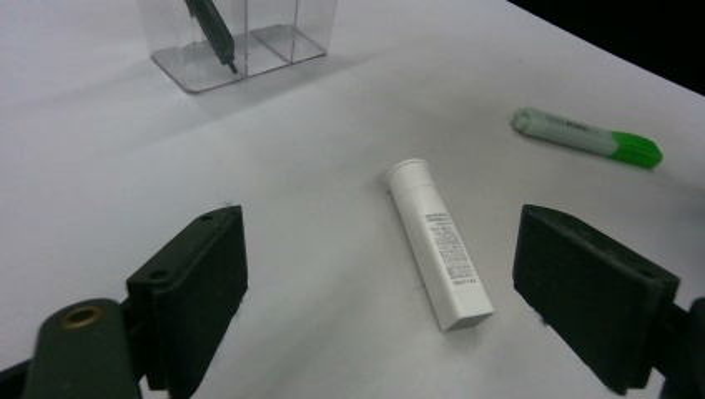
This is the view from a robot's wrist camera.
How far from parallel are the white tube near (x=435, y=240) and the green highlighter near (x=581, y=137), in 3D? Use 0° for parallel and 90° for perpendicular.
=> 68 degrees
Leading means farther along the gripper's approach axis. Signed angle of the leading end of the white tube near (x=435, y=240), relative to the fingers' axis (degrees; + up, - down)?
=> 39
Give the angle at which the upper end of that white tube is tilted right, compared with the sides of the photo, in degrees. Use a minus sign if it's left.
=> -22
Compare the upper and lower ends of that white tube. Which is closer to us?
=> lower
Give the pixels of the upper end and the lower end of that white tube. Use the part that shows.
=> (x=403, y=161) and (x=469, y=326)
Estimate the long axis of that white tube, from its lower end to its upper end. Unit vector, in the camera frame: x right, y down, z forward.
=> x=-0.23, y=-0.81, z=0.54
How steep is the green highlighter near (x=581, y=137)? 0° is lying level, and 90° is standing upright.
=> 0 degrees
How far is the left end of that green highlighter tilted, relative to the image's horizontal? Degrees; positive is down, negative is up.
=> -15
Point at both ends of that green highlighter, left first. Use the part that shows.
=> (x=512, y=119) and (x=662, y=158)
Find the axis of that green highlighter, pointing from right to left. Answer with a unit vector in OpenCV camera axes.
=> x=-0.97, y=-0.23, z=-0.06
